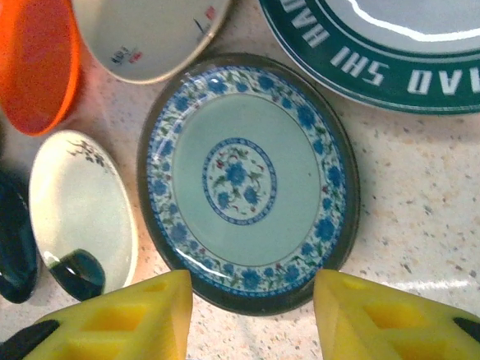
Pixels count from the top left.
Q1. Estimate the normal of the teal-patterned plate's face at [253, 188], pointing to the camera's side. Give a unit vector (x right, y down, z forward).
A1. (-0.55, 0.14, -0.82)

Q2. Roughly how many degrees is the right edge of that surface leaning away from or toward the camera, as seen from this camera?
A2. toward by 31 degrees

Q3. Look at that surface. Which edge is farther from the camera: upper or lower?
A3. lower

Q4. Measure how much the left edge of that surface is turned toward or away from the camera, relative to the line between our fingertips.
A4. away by 31 degrees

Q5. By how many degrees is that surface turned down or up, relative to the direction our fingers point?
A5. up by 19 degrees

